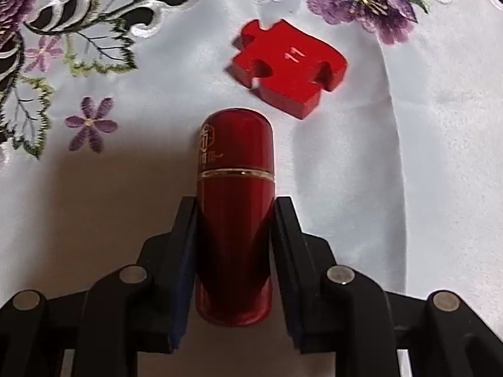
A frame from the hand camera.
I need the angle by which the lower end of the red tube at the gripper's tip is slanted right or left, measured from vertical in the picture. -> 3 deg left
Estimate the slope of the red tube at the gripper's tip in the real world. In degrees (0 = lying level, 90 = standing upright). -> 6 deg
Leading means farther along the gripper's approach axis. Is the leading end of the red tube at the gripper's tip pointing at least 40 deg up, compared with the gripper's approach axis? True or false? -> True
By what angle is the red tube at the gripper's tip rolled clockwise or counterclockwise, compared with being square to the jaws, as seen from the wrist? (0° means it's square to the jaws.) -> 4 deg clockwise
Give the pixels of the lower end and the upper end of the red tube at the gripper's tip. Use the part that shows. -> 229,326 and 241,108
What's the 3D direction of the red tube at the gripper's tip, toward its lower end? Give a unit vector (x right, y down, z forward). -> x=-0.05, y=0.99, z=-0.13
